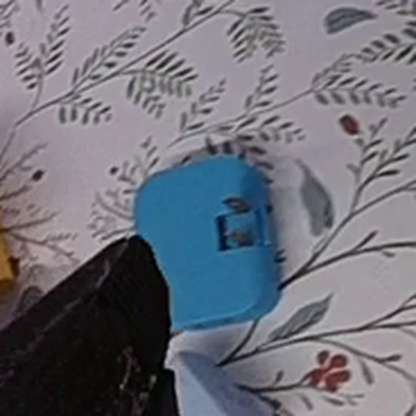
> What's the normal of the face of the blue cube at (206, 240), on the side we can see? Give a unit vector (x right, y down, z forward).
(-0.52, -0.24, -0.82)
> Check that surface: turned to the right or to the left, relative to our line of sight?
To the left.
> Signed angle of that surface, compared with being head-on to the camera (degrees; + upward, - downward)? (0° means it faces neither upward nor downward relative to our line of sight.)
14
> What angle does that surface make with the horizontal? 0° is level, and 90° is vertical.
1 degree.
